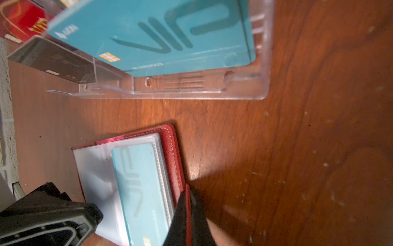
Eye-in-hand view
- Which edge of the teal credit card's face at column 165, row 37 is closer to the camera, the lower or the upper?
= Upper
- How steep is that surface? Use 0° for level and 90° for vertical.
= 75 deg
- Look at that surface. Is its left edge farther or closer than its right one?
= Farther
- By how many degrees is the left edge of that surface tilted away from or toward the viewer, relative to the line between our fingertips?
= Away by 8 deg
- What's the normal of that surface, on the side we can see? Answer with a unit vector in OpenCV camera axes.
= [-0.13, 0.99, -0.10]
